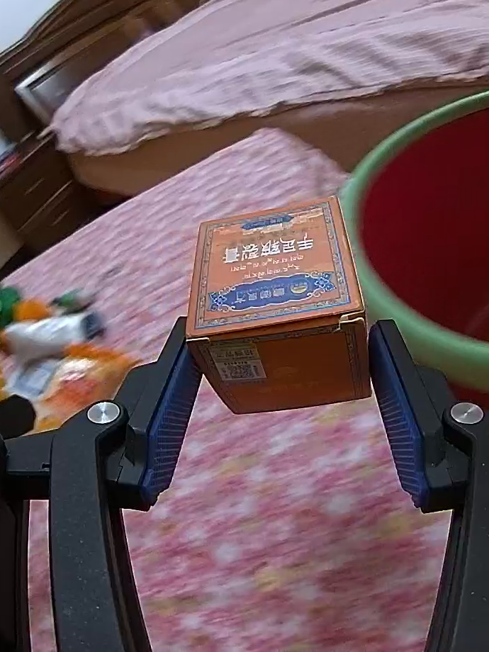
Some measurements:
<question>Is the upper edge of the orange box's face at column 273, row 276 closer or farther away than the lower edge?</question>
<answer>Farther away.</answer>
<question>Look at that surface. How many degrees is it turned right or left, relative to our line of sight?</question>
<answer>Left by 16°.</answer>
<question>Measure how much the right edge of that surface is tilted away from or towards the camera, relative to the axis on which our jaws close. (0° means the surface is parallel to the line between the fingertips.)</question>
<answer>Towards the camera by 11°.</answer>
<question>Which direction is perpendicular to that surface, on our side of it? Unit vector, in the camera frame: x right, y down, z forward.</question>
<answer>x=-0.27, y=-0.55, z=-0.79</answer>
